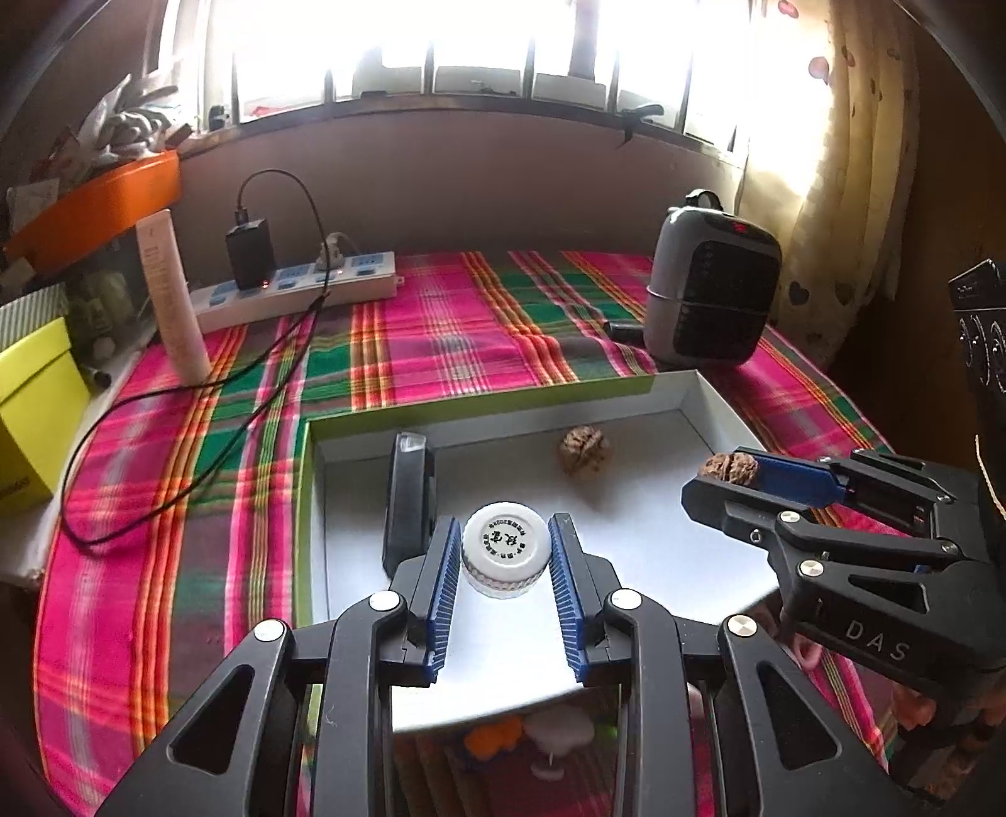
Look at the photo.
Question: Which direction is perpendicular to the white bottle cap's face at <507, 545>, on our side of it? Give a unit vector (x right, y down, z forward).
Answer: x=0.07, y=-0.69, z=-0.72

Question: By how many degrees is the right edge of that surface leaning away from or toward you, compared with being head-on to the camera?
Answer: away by 5°

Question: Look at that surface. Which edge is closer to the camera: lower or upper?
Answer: lower

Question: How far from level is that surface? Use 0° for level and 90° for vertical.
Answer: 4°

